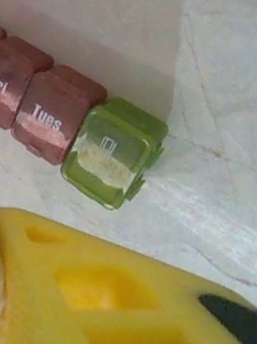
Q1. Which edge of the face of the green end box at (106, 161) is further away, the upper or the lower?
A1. Lower

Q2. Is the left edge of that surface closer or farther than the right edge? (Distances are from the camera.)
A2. Farther

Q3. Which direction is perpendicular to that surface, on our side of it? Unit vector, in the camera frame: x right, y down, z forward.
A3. (-0.38, 0.37, -0.85)

